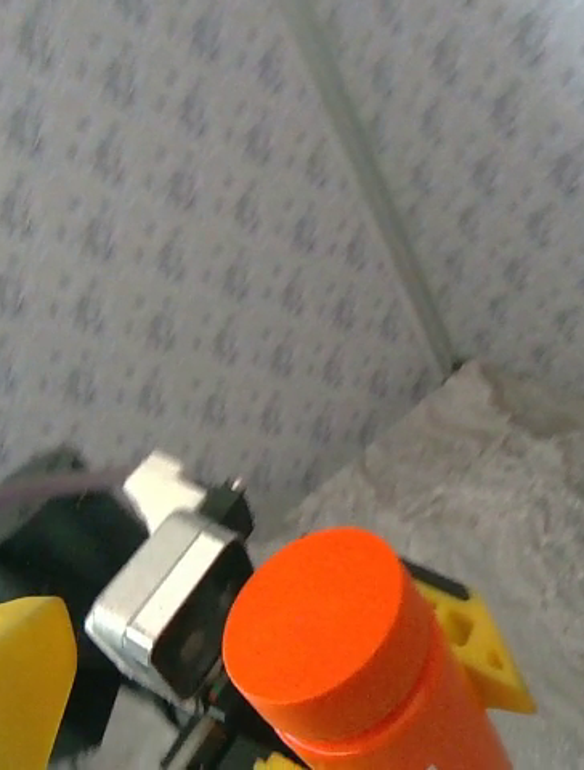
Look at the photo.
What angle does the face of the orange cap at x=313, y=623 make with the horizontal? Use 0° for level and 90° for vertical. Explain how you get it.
Normal (right, down, forward): x=-0.37, y=-0.79, z=-0.49
Up: x=-0.45, y=-0.77, z=-0.45
Result: 5 degrees

